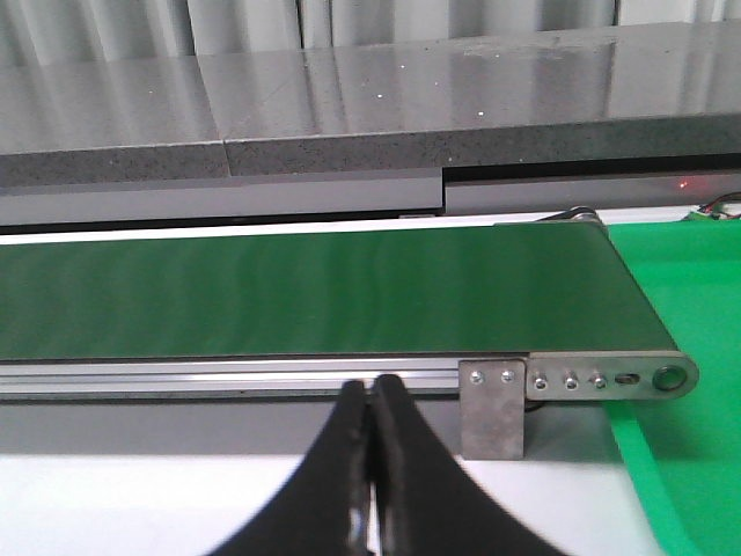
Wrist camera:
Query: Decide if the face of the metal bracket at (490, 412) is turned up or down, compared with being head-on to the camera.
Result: down
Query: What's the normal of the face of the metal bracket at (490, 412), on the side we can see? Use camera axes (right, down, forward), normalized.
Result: (-0.09, 0.51, -0.85)
